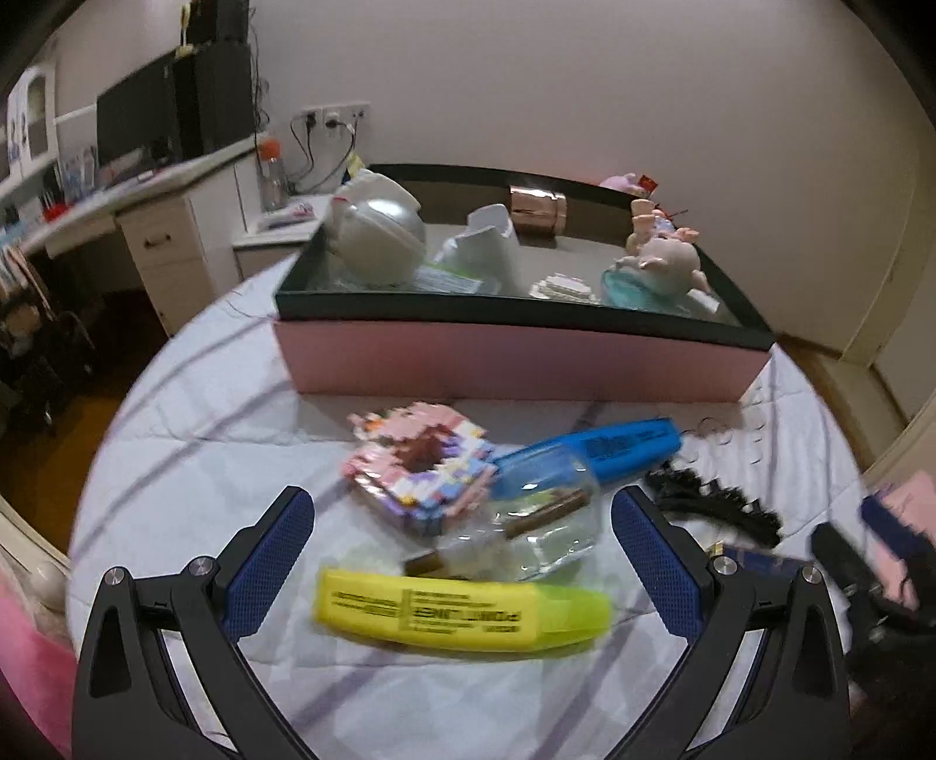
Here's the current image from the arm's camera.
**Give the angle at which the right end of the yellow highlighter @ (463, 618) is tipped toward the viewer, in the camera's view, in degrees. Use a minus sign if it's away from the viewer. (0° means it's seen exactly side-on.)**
-5

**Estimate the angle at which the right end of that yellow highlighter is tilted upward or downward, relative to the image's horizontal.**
3 deg downward.

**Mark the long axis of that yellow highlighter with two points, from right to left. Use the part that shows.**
(613, 614) and (314, 596)

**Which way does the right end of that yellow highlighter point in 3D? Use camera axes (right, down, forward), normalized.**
[1.00, 0.09, 0.03]

